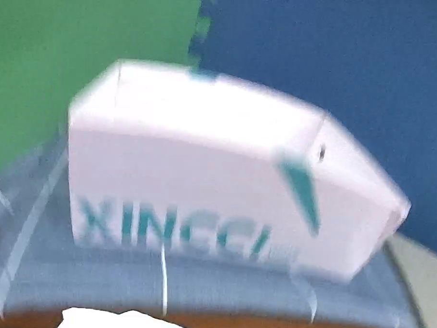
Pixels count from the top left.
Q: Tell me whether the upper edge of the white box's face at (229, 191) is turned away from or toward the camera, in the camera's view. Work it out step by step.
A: Normal (right, down, forward): x=0.08, y=0.51, z=-0.85
Result: toward the camera
